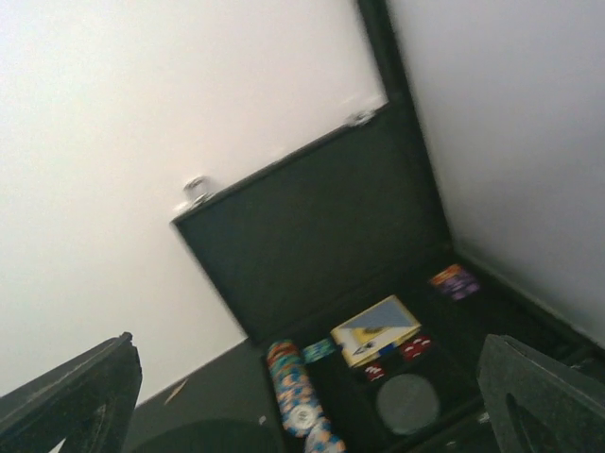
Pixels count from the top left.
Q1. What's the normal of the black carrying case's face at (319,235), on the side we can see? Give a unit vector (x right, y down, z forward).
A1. [0.21, 0.29, -0.93]

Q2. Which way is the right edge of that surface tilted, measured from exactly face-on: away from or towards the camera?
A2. away

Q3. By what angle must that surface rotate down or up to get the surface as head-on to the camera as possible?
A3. turn it 19° up

